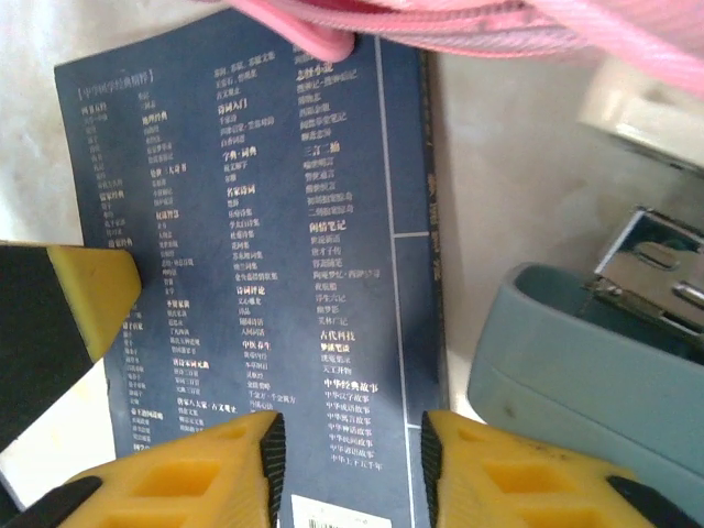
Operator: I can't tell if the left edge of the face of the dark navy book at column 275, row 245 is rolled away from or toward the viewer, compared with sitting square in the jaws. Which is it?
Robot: Away
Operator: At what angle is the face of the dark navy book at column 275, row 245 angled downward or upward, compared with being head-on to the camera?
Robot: 7 deg down
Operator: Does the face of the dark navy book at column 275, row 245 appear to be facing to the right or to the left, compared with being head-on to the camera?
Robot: Left
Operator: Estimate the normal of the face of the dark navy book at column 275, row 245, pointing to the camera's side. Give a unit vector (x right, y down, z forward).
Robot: x=-0.42, y=0.14, z=-0.90
